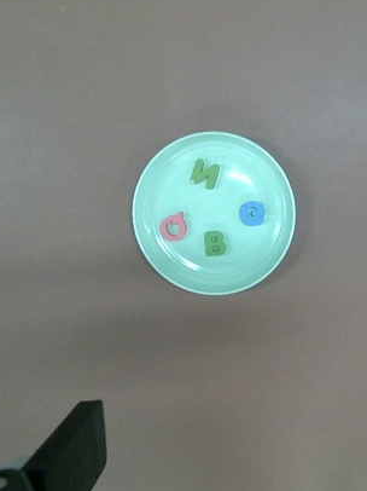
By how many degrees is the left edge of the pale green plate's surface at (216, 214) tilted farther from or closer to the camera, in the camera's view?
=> 7° farther
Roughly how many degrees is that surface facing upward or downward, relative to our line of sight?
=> 4° down
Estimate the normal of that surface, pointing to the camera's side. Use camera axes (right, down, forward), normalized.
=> x=-0.20, y=0.13, z=-0.97
